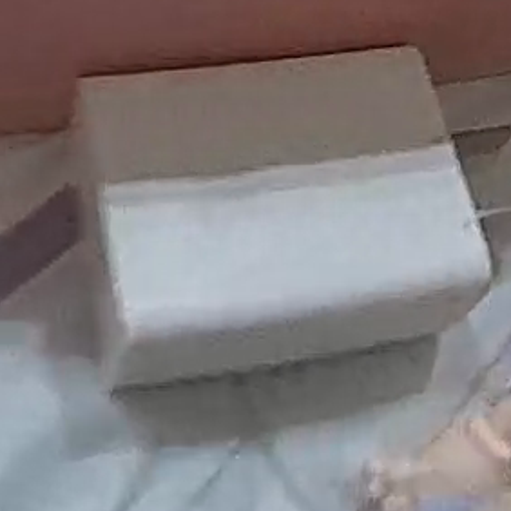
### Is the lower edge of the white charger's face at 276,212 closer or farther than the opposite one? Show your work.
Normal (right, down, forward): [0.21, -0.36, -0.91]
Result: Closer

